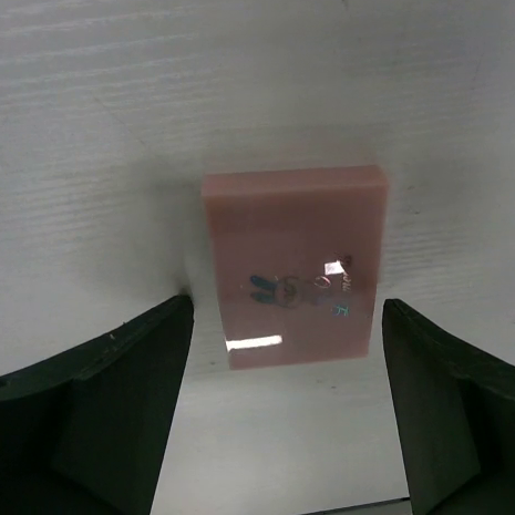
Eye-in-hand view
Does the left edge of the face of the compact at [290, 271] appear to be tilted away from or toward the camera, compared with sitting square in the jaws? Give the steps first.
Normal (right, down, forward): x=0.07, y=0.56, z=-0.82
Line between the fingertips: x=0.99, y=0.00, z=-0.10
Result: Toward the camera.
